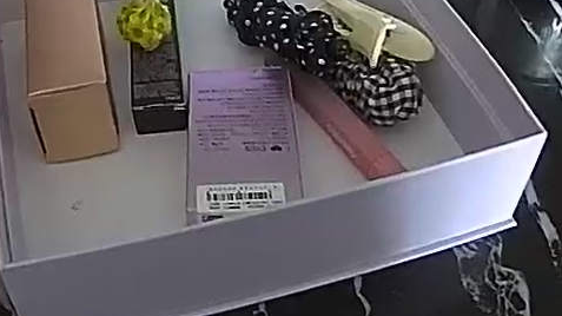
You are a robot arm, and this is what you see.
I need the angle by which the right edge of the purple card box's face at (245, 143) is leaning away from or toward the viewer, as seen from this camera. away from the viewer by 2°
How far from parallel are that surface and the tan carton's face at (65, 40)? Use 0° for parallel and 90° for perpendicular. 0°
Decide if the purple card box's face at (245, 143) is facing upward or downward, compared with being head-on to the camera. upward
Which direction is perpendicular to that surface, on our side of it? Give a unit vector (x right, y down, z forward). [0.06, -0.66, -0.75]
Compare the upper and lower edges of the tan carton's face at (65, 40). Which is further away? the upper edge
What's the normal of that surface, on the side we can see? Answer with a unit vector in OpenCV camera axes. [0.06, -0.66, -0.75]
